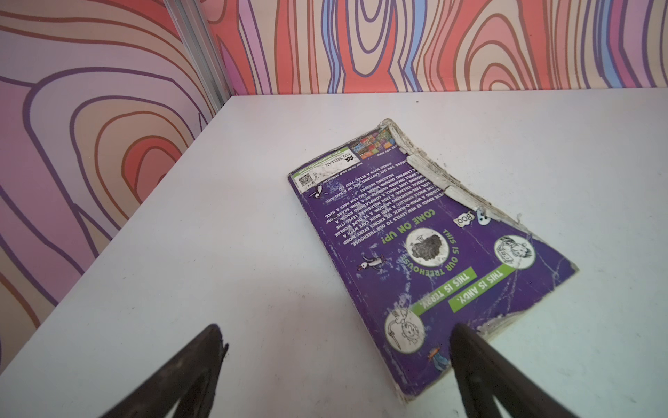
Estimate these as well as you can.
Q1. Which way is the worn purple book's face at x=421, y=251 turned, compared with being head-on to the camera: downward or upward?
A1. Upward.

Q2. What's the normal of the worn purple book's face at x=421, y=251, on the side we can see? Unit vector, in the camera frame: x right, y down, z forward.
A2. [-0.15, -0.60, -0.79]

